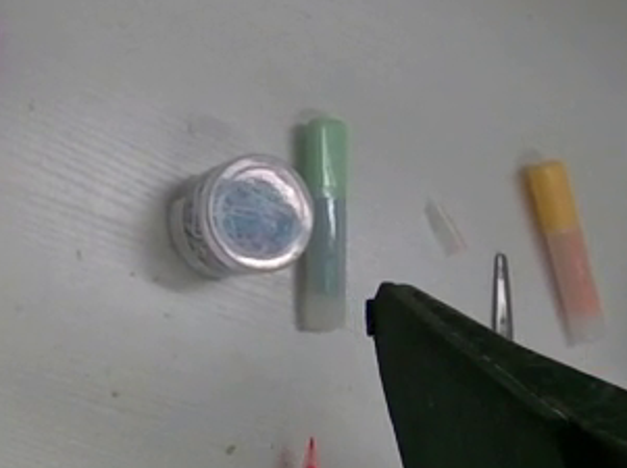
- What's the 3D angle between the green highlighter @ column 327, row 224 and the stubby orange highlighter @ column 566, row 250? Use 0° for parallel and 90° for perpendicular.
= 19 deg
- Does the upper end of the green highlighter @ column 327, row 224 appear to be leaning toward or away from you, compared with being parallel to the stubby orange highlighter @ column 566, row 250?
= away
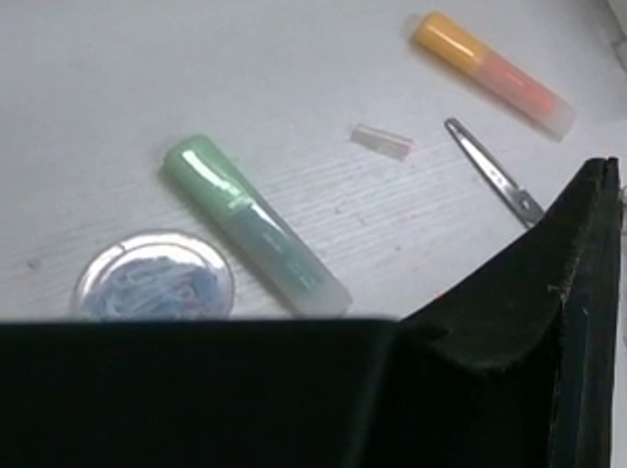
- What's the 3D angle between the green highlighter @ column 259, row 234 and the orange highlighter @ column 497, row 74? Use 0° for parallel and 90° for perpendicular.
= 18 deg
